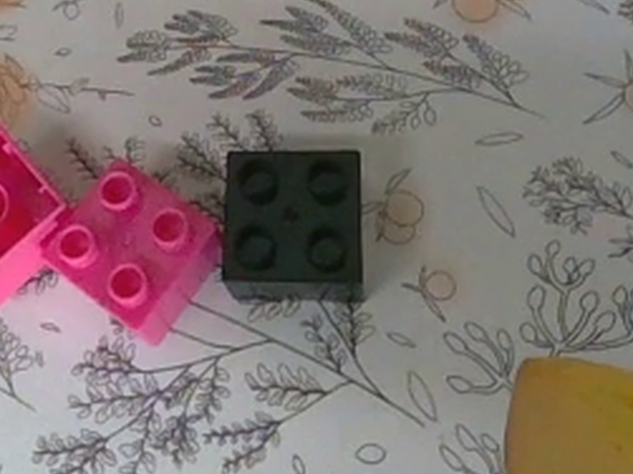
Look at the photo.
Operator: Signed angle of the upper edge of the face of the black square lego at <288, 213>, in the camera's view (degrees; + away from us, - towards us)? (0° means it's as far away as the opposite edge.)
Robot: 12
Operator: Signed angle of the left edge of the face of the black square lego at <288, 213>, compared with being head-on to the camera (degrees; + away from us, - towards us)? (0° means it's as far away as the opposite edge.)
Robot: 0
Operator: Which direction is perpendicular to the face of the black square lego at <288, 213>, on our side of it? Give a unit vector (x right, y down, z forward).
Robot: (0.02, -0.19, -0.98)
